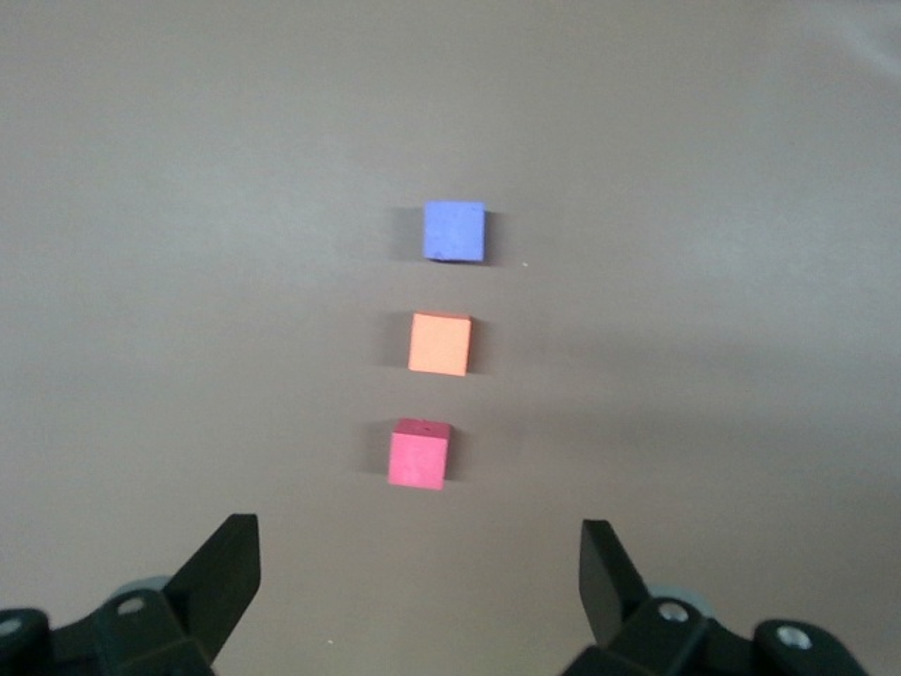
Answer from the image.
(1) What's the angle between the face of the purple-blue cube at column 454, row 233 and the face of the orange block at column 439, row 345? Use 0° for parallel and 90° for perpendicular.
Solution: 6 degrees.
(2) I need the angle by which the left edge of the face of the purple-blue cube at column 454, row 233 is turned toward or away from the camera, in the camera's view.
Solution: 1 degree away.
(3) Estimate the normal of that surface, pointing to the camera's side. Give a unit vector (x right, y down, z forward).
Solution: (-0.02, 0.10, -0.99)
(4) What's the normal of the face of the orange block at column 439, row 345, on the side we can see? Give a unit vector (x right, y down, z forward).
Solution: (-0.08, 0.18, -0.98)
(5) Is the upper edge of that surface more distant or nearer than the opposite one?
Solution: Nearer.
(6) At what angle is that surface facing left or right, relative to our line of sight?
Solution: 6 degrees left.
